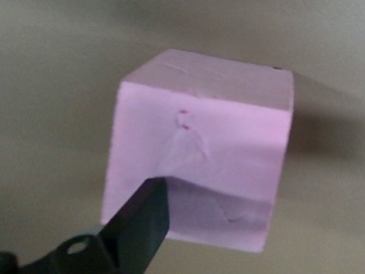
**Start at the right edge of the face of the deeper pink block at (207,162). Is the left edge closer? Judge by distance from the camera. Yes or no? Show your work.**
Normal (right, down, forward): [-0.27, 0.39, -0.88]
Result: No

